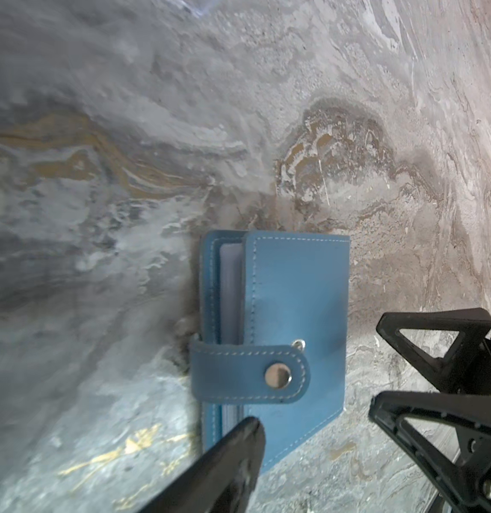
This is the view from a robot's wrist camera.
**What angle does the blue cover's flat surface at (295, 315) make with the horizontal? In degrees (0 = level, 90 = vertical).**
2°

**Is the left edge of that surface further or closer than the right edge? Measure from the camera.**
closer

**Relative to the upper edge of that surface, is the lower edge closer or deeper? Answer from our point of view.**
deeper

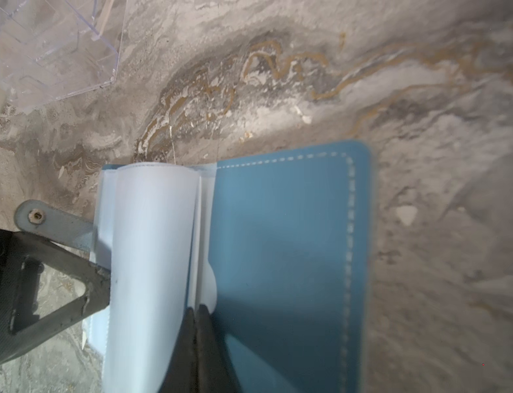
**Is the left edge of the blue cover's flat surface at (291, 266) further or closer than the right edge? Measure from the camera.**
further

